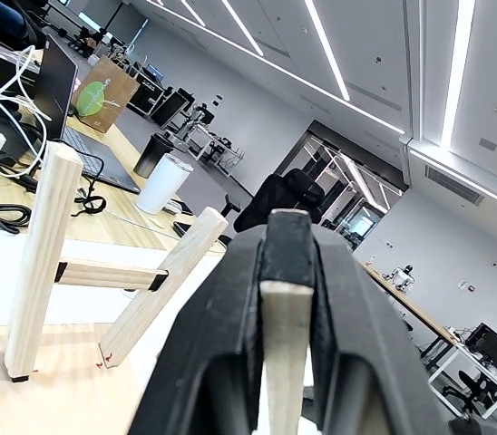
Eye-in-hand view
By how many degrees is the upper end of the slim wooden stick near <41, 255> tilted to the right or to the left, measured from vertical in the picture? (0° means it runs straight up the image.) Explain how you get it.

Ends: upper <67, 145>; lower <16, 381>
Result: 12 deg to the right.

